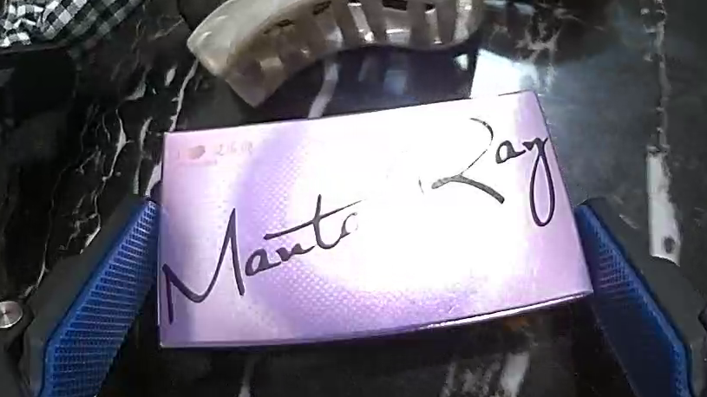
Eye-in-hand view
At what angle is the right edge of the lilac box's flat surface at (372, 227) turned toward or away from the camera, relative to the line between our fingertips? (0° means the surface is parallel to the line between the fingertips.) 3 deg toward
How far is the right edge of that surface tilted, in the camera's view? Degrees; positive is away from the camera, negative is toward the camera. -2
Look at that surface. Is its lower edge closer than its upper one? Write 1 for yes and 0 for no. 1
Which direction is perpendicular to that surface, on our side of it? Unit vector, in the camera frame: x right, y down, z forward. x=-0.07, y=-0.33, z=-0.94
